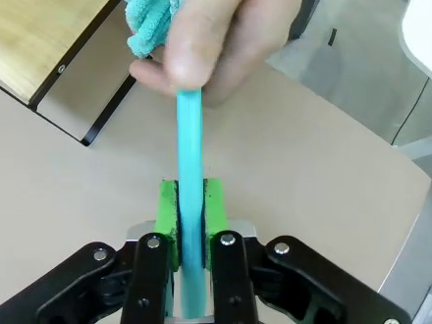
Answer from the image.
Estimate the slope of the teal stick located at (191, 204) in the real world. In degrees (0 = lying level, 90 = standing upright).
6 degrees
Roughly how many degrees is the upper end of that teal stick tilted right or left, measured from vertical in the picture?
left by 1 degree
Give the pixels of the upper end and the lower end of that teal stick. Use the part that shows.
(188, 91) and (193, 318)
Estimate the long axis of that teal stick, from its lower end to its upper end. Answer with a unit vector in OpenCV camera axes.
[-0.04, -1.00, 0.01]
